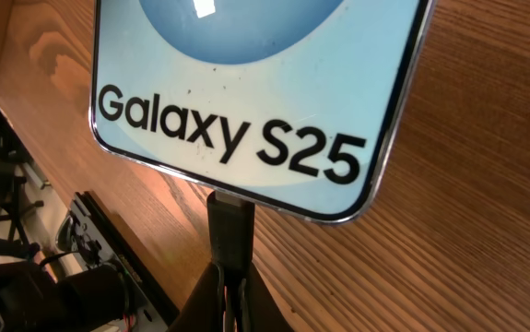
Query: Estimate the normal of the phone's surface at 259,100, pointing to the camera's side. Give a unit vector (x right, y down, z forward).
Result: x=-0.34, y=0.17, z=-0.93
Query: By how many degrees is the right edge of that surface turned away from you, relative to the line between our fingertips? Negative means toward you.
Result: -25
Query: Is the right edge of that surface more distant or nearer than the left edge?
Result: Nearer
